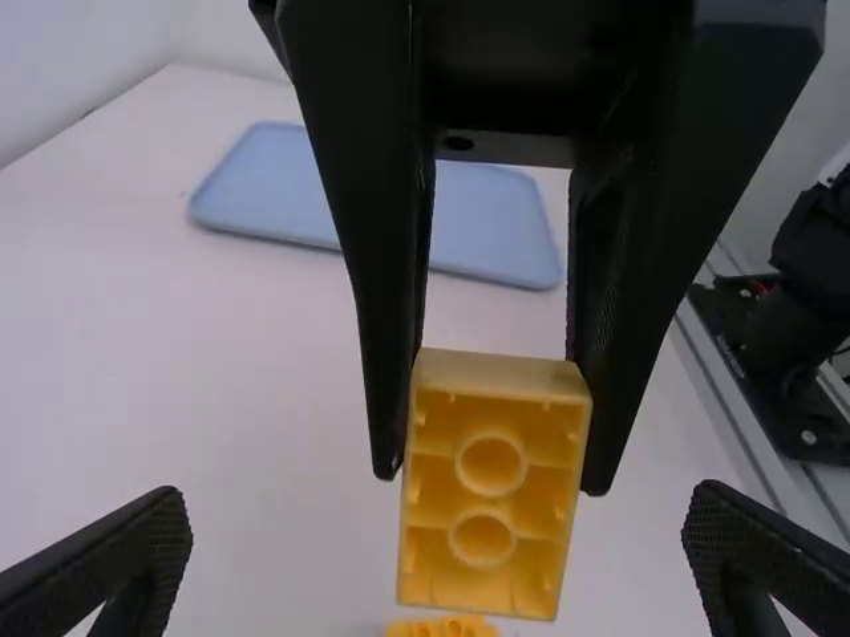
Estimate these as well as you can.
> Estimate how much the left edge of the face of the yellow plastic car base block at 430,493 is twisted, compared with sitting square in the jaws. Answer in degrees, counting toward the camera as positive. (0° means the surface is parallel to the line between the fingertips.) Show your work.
Normal (right, down, forward): (-0.06, 0.25, -0.97)
Line between the fingertips: (1.00, -0.01, -0.03)
Result: -2
